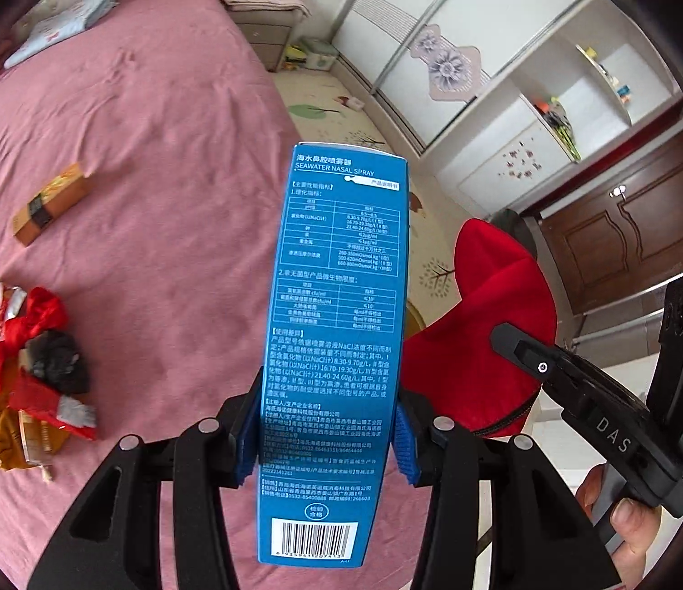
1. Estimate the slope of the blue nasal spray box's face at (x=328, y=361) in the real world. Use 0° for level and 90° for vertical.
21°.
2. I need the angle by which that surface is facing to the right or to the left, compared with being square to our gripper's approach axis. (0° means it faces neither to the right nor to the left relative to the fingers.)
Right by 4°.
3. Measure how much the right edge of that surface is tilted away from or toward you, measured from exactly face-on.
Away by 5°.
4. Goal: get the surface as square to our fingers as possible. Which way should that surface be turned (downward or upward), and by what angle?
Turn it down by 20°.
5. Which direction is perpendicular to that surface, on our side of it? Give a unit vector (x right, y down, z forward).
(0.13, -0.12, -0.98)
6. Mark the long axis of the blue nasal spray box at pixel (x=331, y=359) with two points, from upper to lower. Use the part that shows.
(x=348, y=144) and (x=310, y=569)
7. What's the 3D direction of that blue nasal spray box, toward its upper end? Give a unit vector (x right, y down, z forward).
(0.08, -0.99, 0.13)
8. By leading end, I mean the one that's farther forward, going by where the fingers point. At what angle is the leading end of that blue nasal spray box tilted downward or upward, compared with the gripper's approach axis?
Up by 69°.
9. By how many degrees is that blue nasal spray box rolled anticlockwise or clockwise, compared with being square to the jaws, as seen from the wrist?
Clockwise by 5°.
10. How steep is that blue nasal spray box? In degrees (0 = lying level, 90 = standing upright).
13°.
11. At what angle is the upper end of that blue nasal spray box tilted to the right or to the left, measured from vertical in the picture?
Right by 5°.
